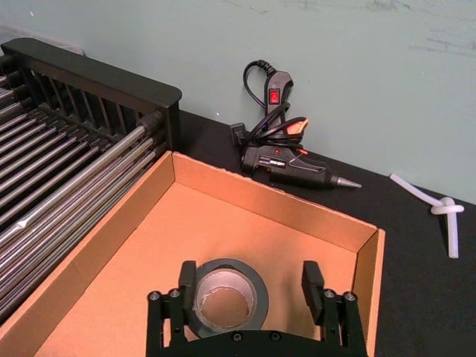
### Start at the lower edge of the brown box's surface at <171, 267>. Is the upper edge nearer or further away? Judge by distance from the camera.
Further away.

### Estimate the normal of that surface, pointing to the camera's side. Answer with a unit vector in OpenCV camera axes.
x=0.07, y=-0.70, z=-0.71

